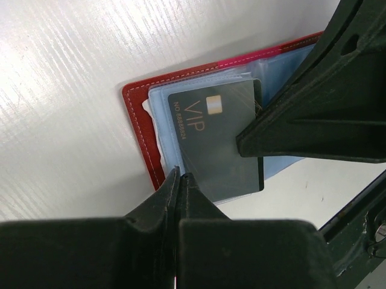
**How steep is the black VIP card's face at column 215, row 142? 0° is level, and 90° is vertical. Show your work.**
Normal (right, down, forward): (0.23, 0.34, -0.91)
Up: (0.42, 0.25, -0.87)
Result: 13 degrees

